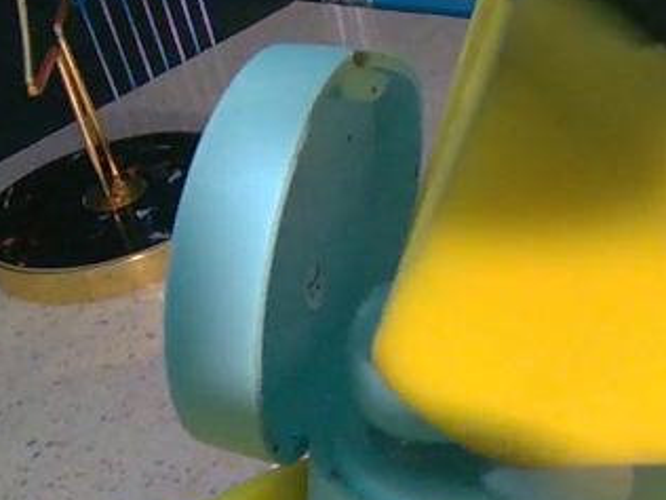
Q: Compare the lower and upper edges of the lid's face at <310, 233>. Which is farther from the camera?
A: The lower edge
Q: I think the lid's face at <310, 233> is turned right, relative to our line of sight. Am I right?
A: Yes
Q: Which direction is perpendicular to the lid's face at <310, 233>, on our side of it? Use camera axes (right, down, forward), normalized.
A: [0.95, 0.15, -0.27]
